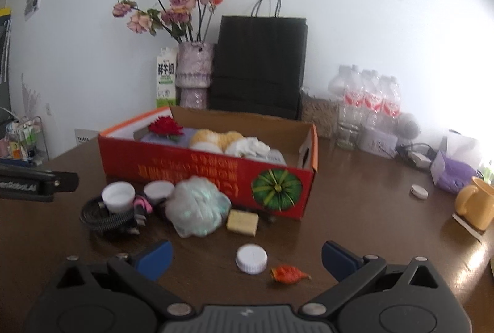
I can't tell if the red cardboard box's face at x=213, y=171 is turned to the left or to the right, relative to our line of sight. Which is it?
to the left
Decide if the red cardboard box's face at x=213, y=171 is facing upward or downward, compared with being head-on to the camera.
downward
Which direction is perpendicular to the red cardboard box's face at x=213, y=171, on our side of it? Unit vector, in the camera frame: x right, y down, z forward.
x=-0.26, y=0.44, z=-0.86
